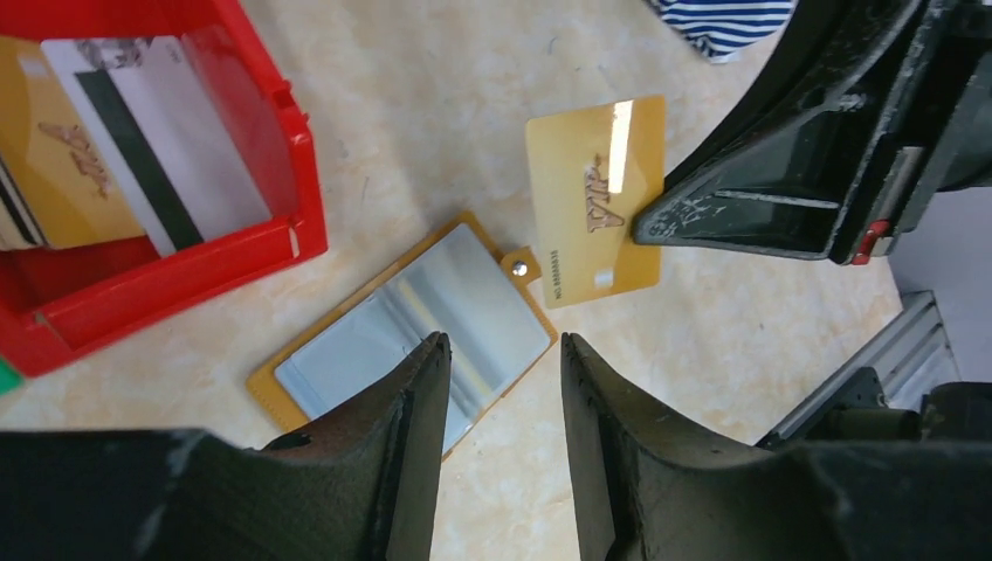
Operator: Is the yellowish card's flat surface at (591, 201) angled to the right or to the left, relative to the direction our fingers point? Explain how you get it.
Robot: Normal (right, down, forward): x=0.15, y=0.51, z=-0.85
Fingers: x=0.01, y=-0.76, z=0.65
Result: Right.
